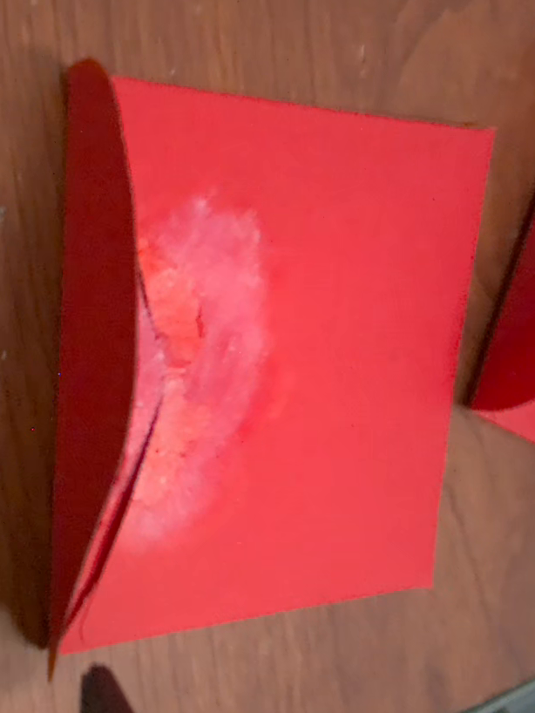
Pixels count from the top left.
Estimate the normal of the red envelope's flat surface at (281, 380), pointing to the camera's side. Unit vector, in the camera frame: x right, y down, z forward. [0.68, 0.13, -0.72]
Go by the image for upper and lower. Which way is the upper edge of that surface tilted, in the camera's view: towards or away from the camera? towards
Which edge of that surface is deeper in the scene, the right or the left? right
